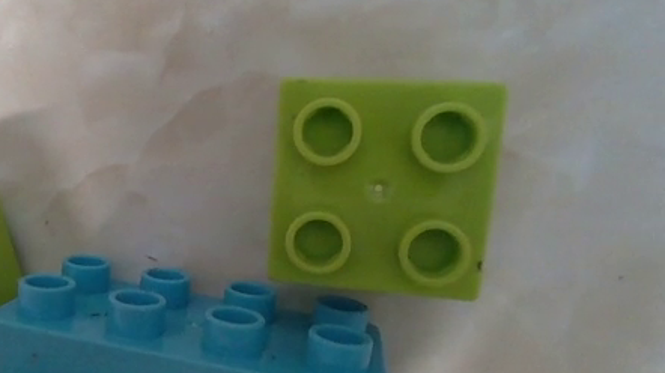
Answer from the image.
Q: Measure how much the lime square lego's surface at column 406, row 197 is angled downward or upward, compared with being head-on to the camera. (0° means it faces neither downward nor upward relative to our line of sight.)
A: Down by 3°
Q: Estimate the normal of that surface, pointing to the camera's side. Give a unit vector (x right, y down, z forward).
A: [-0.05, 0.04, -1.00]
